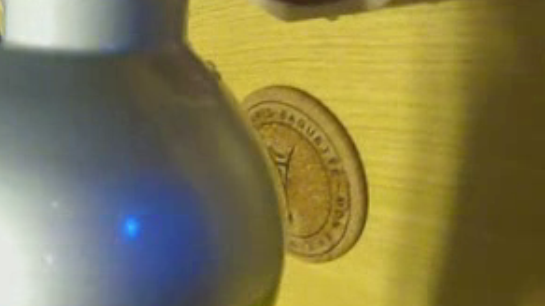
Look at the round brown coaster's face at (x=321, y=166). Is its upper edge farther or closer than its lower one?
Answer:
closer
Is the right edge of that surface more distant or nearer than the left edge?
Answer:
nearer
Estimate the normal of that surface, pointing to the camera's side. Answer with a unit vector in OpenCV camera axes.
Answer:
(-0.75, 0.16, -0.64)
